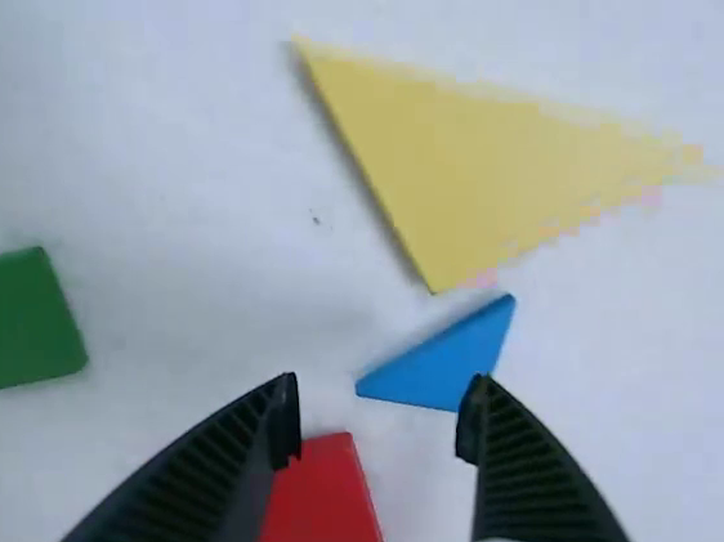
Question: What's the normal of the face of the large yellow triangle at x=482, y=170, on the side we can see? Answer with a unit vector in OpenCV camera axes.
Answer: [0.06, 0.23, -0.97]

